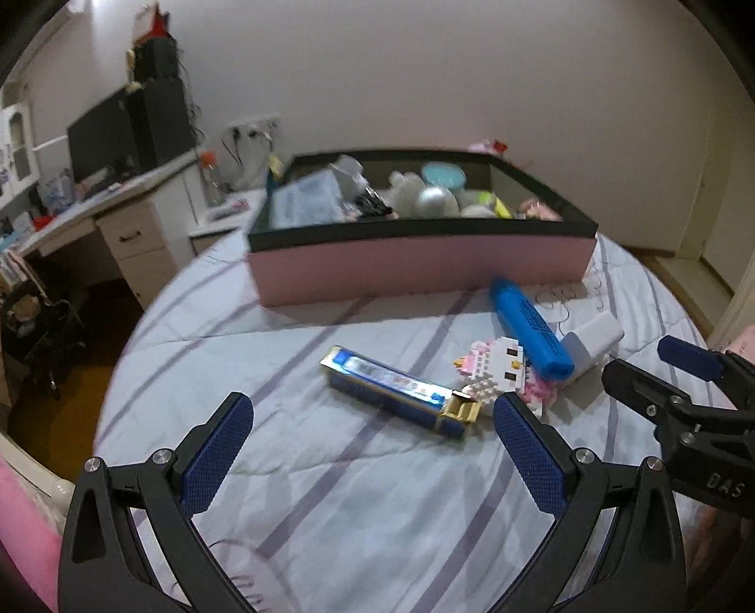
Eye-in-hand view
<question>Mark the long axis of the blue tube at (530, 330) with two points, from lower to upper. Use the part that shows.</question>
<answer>(564, 380) and (494, 281)</answer>
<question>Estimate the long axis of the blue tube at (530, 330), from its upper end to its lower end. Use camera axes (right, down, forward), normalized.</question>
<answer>[-0.01, 0.48, -0.88]</answer>
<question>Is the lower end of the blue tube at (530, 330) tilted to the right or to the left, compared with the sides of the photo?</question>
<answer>To the right.</answer>
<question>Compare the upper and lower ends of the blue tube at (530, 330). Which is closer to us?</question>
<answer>The lower end.</answer>
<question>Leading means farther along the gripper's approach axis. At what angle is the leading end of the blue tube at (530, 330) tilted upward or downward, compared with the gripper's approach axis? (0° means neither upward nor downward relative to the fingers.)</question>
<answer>14 degrees upward.</answer>
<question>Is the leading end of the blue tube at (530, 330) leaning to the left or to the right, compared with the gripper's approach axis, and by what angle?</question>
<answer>3 degrees to the right.</answer>
